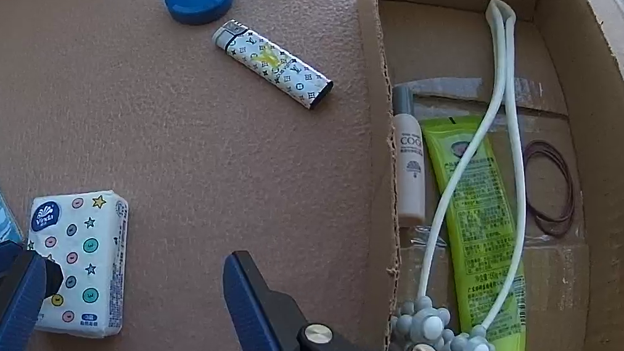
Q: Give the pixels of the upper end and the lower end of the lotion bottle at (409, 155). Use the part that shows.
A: (399, 85) and (412, 226)
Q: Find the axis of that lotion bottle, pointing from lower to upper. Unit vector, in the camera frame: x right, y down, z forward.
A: x=0.04, y=-0.90, z=0.43
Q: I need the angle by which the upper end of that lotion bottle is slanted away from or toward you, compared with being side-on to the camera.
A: away by 29 deg
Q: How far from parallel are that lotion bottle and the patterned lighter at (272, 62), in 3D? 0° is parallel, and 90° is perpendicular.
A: 51 deg
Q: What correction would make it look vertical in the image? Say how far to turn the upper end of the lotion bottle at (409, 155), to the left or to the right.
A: turn it right by 5 deg
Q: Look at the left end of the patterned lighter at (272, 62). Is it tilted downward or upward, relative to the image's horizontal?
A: up
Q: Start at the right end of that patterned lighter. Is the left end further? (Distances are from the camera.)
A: yes
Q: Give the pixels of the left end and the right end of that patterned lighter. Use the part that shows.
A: (218, 28) and (324, 98)
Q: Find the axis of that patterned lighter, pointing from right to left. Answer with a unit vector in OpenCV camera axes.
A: x=-0.74, y=-0.63, z=0.21
